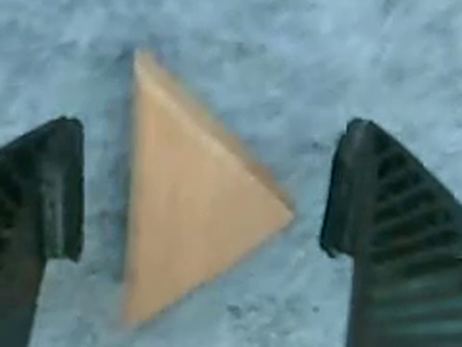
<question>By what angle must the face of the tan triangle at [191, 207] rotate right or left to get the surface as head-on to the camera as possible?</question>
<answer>0 deg</answer>
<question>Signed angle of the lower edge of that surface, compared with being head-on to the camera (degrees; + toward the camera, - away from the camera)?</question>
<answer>-37</answer>
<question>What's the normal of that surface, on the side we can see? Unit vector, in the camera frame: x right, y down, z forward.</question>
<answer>x=0.04, y=0.57, z=-0.82</answer>
